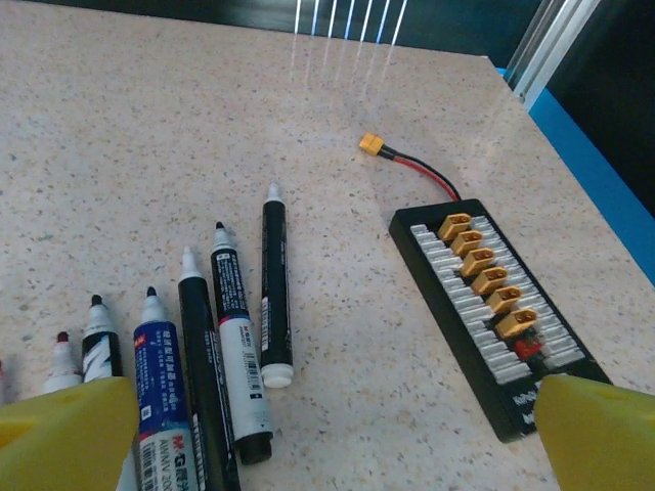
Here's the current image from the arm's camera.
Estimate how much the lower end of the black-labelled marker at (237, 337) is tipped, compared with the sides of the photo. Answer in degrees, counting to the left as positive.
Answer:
-10
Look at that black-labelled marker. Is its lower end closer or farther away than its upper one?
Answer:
closer
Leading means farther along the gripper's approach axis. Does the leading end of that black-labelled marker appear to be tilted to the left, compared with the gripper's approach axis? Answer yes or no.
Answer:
yes
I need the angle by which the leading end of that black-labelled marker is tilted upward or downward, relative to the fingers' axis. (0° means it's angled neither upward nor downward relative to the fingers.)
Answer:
up by 28°
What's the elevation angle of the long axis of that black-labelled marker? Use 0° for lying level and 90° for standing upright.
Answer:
1°
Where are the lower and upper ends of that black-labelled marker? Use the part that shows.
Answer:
(258, 462) and (218, 222)
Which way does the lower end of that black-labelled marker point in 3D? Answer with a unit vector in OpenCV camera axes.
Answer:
x=0.27, y=0.77, z=-0.57
